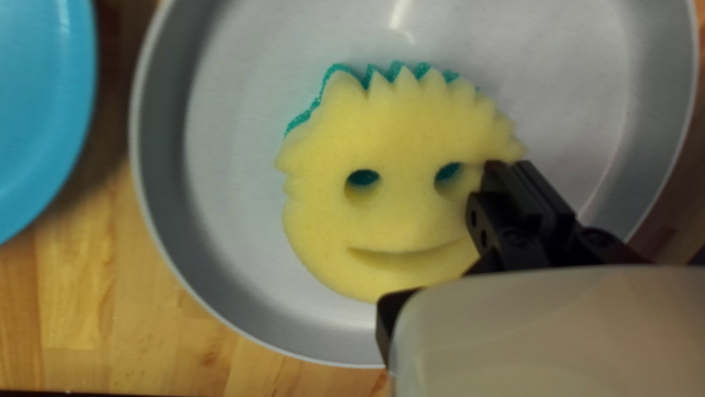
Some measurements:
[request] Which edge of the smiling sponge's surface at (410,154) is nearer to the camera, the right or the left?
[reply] The left edge
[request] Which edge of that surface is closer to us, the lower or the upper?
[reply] The upper edge
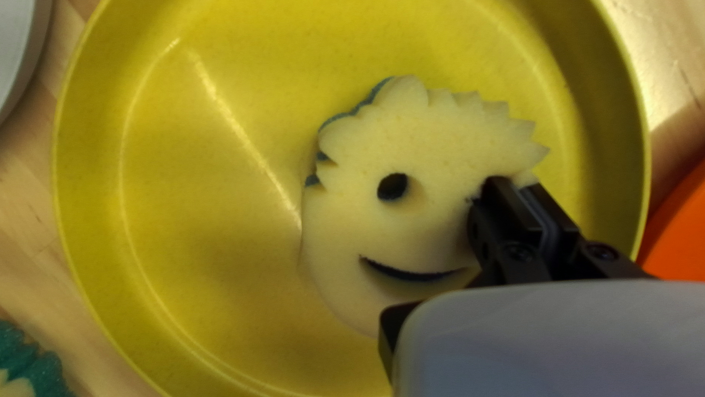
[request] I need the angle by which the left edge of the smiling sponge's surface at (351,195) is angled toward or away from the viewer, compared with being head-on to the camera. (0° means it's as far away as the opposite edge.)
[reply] 3° away from the viewer
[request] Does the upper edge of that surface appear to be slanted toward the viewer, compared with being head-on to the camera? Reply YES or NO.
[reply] YES
